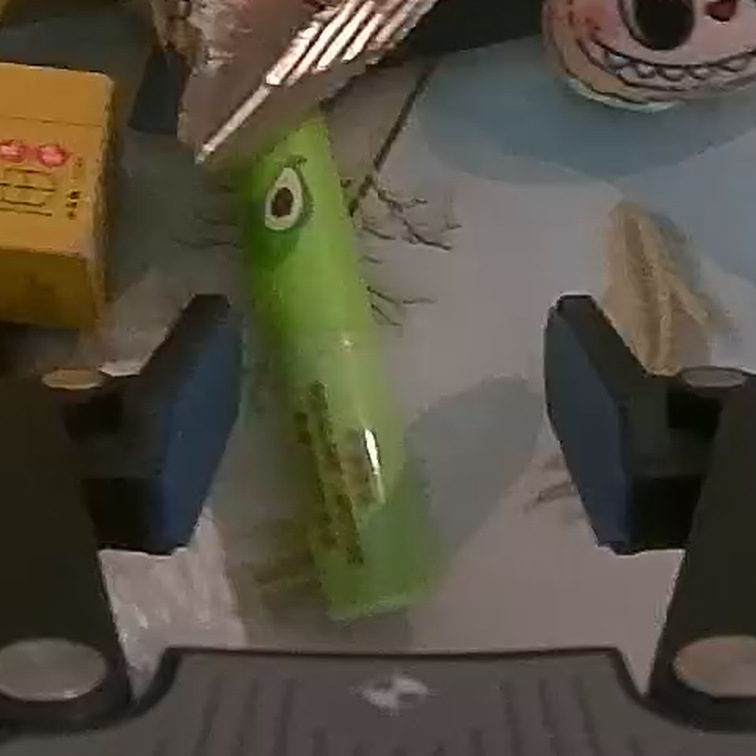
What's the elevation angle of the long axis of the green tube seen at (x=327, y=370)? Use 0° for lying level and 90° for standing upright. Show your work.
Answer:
Ends: upper (x=270, y=124); lower (x=387, y=612)
Axis, lower to upper (right, down, forward): [-0.24, -0.96, 0.16]
Up: [-0.15, -0.23, -0.96]
Result: 6 deg.
